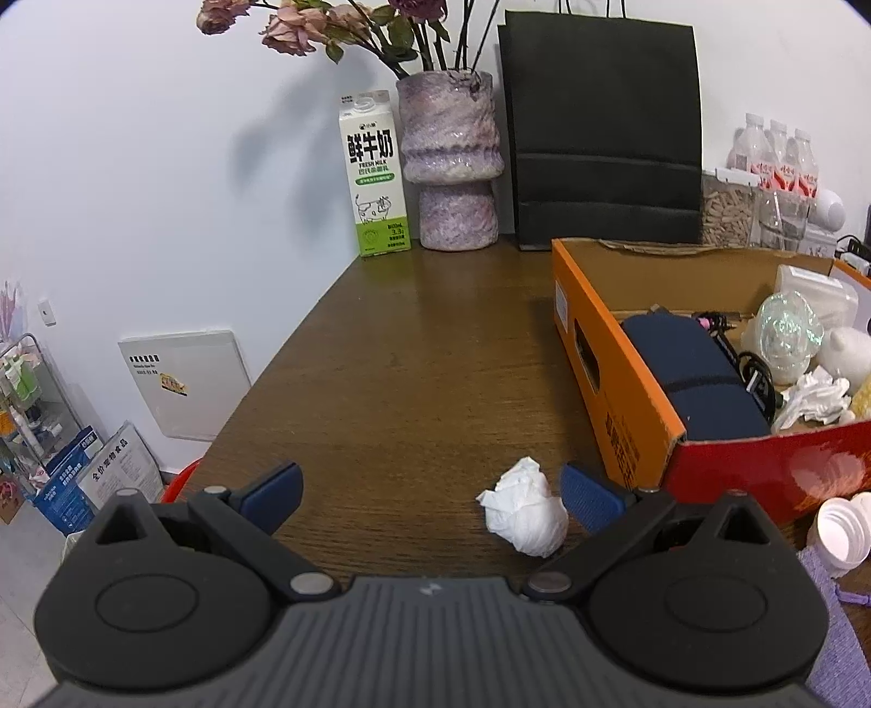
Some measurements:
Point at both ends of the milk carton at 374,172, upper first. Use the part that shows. 362,92 and 387,254
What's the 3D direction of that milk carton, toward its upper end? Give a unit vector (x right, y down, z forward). [-0.11, -0.87, -0.48]
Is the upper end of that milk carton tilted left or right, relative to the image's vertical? left
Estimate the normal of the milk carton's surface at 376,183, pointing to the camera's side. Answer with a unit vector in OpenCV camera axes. [0.13, 0.48, -0.87]
